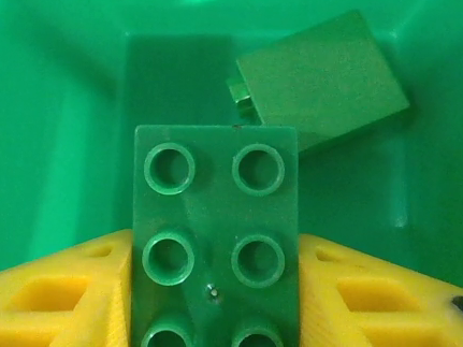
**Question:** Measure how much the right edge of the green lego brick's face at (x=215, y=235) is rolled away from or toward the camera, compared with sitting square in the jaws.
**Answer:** Toward by 2°

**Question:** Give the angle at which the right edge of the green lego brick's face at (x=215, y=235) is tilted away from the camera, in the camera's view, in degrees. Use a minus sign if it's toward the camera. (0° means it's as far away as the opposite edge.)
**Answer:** -2

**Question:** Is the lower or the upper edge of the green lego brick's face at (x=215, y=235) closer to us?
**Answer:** Upper

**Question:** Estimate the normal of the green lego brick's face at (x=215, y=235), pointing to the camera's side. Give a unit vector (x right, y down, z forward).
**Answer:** x=0.00, y=0.10, z=-0.99

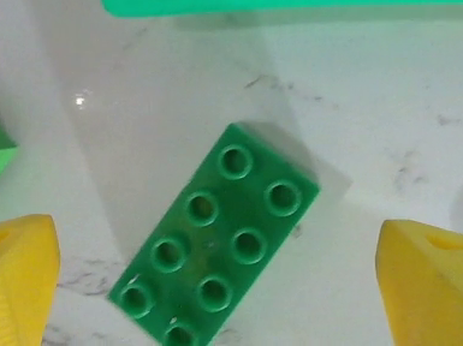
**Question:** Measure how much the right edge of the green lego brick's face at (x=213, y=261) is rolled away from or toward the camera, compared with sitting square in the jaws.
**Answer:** Toward by 9°

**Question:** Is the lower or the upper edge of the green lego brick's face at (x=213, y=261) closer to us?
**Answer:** Upper

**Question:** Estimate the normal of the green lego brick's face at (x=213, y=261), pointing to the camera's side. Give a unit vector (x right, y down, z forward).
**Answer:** x=-0.13, y=0.12, z=-0.98

